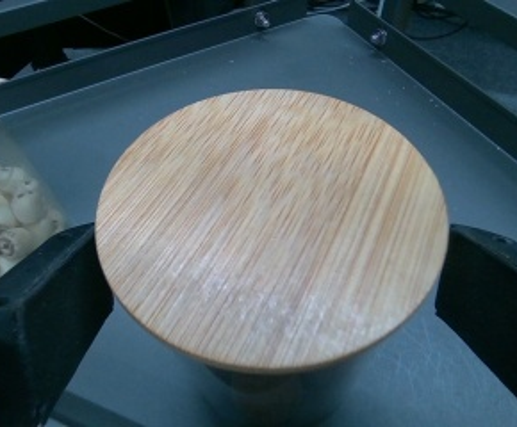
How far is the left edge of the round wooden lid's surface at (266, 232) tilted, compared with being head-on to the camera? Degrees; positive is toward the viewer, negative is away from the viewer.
0
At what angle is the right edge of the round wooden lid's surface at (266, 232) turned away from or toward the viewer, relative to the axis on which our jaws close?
4 degrees toward the viewer
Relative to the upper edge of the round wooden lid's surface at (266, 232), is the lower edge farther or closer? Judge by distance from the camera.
closer
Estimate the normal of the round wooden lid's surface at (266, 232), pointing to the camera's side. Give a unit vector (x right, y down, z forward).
x=-0.02, y=-0.59, z=-0.81
